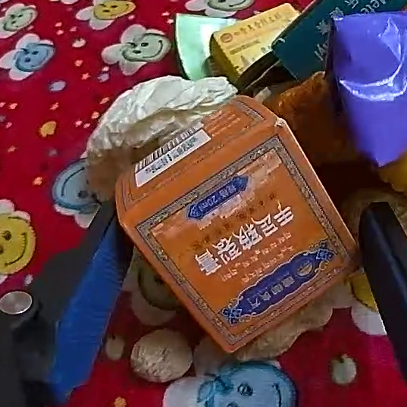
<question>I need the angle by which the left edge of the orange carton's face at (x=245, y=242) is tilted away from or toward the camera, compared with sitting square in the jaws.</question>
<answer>11° toward the camera</answer>
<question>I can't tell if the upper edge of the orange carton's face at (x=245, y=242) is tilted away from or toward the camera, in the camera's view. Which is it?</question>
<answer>toward the camera</answer>
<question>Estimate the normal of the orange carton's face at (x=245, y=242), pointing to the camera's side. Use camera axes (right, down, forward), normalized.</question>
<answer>x=0.10, y=0.28, z=-0.95</answer>
